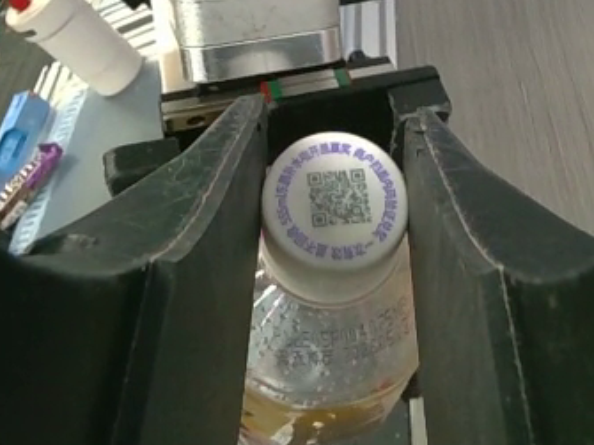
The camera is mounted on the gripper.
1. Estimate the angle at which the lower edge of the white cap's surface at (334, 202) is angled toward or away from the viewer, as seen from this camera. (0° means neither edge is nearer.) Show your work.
Normal (right, down, forward): [0.01, -0.30, -0.96]
Result: toward the viewer by 19 degrees
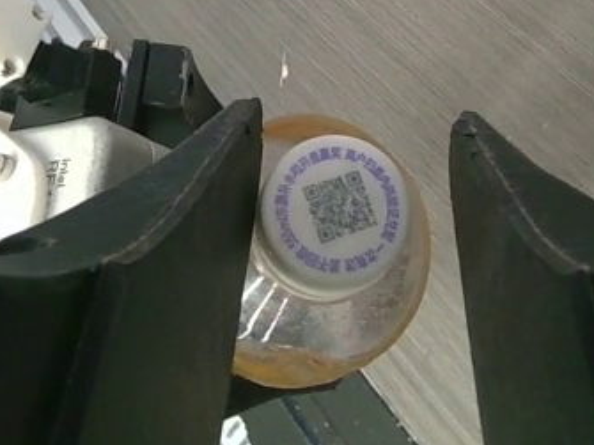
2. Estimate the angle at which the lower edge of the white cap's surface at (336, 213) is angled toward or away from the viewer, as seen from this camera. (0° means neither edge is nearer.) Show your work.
Normal (right, down, forward): [0.04, -0.10, -0.99]
Result: toward the viewer by 6 degrees
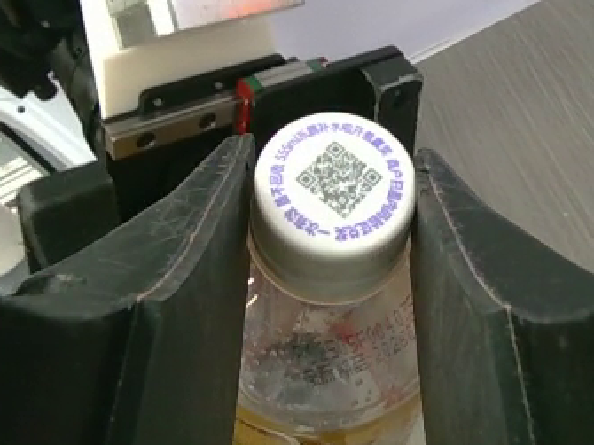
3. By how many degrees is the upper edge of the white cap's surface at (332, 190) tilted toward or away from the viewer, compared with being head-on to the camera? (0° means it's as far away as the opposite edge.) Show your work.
Normal (right, down, forward): [0.00, -0.46, -0.89]
Result: away from the viewer by 30 degrees
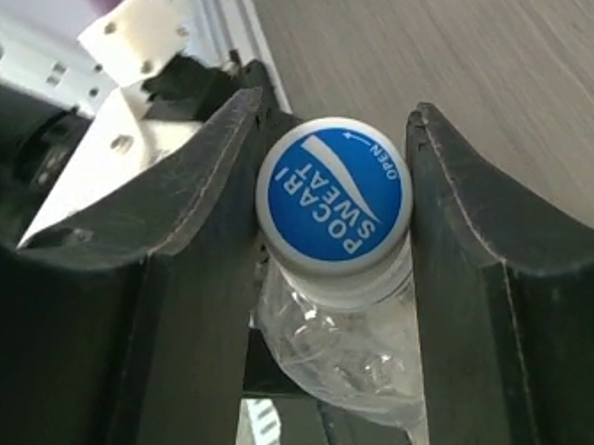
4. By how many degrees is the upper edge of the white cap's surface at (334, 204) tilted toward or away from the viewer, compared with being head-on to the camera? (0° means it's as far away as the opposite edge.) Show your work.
Normal (right, down, forward): [-0.13, -0.17, -0.98]
Result: away from the viewer by 11 degrees
